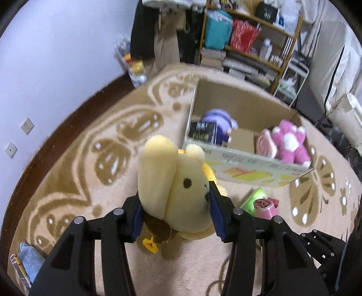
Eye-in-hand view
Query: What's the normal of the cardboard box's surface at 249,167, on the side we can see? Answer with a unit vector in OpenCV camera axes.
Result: x=-0.17, y=0.86, z=-0.48
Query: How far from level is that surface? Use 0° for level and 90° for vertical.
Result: 85°
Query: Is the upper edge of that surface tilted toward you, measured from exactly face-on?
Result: yes
